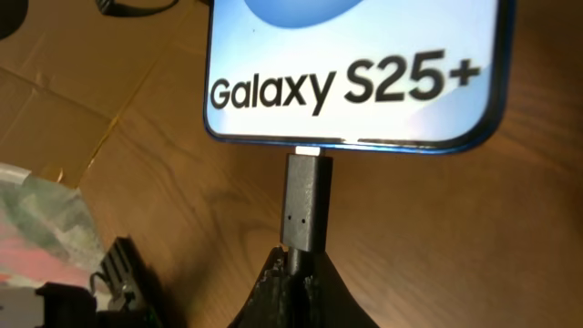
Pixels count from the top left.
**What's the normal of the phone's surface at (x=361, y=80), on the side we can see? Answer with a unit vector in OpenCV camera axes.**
x=-0.52, y=-0.01, z=-0.86

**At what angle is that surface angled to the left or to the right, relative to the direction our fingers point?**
34 degrees left

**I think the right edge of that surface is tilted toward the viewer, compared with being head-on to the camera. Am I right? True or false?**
true

